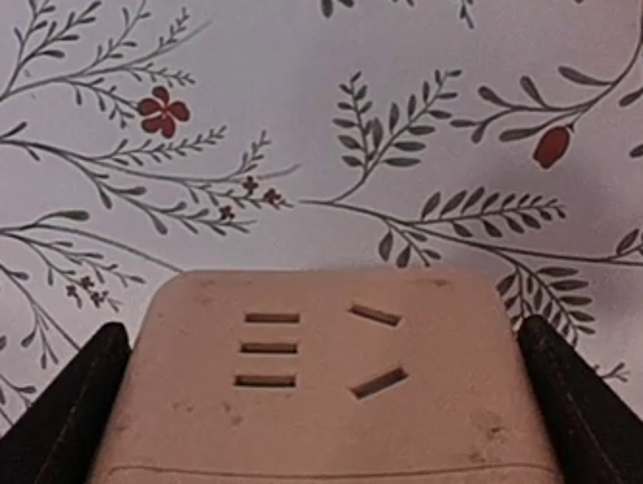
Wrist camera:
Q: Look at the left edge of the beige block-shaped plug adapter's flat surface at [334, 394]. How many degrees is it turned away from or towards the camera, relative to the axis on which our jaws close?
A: Away from the camera by 1 degree.
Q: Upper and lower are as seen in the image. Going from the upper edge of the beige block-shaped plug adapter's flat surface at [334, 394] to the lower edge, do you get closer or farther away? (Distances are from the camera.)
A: Closer.
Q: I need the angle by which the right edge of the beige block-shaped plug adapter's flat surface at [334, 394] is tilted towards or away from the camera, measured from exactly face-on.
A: Towards the camera by 2 degrees.
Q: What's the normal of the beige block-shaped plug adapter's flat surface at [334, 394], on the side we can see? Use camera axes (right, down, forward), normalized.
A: (-0.03, -0.81, -0.59)
